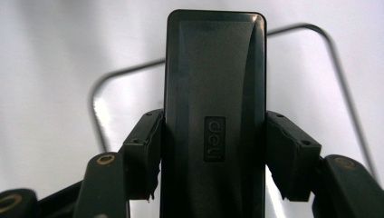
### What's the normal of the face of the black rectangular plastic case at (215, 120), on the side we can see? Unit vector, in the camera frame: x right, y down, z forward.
[-0.05, -0.08, -1.00]

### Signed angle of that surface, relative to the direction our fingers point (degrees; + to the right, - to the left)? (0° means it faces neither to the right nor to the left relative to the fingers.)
-3

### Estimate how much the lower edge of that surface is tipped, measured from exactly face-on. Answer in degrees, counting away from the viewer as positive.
-1

